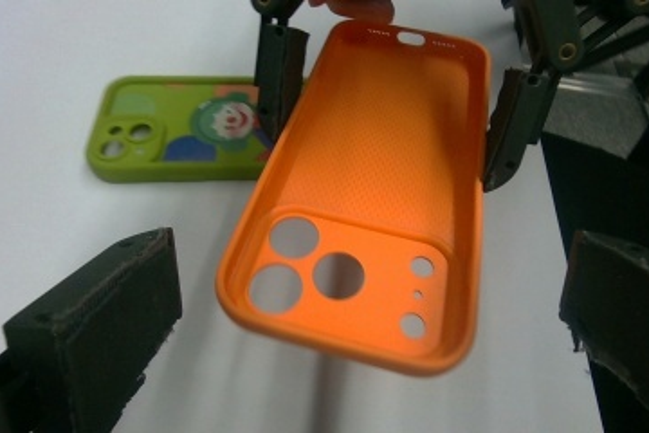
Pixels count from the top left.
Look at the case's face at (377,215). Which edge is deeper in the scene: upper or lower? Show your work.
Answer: Normal (right, down, forward): (0.01, -0.52, -0.85)
Result: the upper edge
